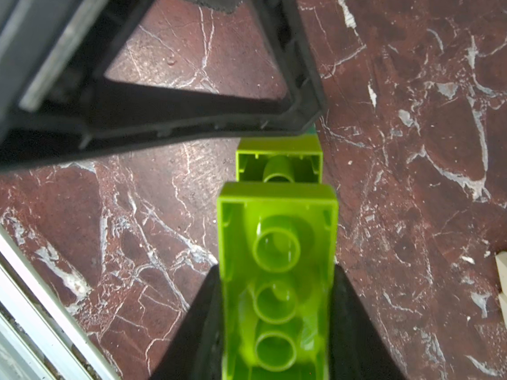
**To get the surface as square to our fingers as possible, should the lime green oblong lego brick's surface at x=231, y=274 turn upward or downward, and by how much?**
turn it downward by 23 degrees

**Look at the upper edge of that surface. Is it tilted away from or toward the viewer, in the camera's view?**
toward the viewer

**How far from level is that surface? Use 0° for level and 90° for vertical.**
10 degrees

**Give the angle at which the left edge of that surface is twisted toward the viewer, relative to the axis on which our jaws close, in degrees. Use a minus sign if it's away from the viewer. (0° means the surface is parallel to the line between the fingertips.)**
-1

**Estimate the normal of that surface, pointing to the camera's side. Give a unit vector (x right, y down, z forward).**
(-0.09, 0.30, -0.95)

